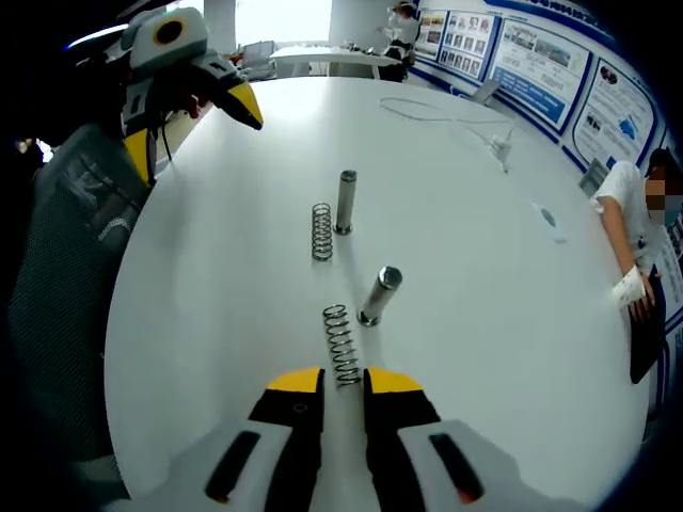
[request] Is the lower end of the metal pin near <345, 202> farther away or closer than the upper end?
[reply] farther away
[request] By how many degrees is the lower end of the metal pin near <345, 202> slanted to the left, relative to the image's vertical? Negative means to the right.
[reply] 6
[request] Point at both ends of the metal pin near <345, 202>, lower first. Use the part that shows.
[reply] <342, 234> and <349, 169>
